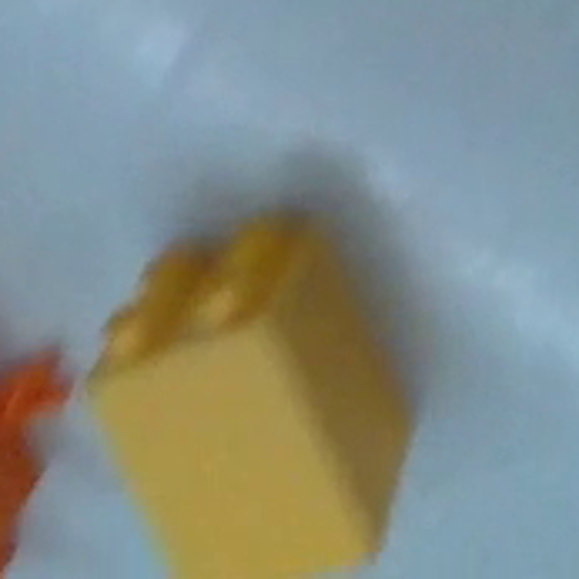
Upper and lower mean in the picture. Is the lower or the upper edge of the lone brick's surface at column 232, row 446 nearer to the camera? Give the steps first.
Normal (right, down, forward): x=-0.25, y=0.44, z=-0.86
Result: the upper edge

